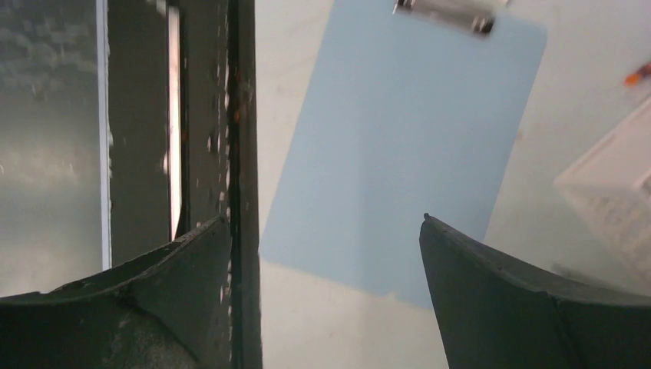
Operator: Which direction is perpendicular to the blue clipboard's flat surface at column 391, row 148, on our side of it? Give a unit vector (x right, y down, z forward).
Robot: (0.01, 0.03, -1.00)
